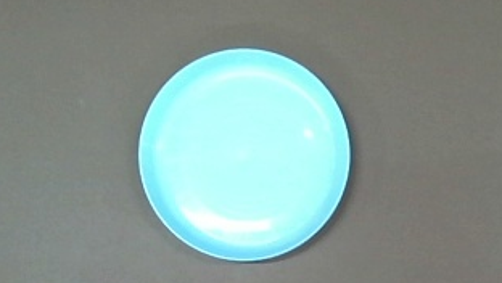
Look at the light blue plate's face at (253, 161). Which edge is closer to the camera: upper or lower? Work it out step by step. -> Normal (right, down, forward): (-0.16, -0.22, -0.96)
Result: the lower edge
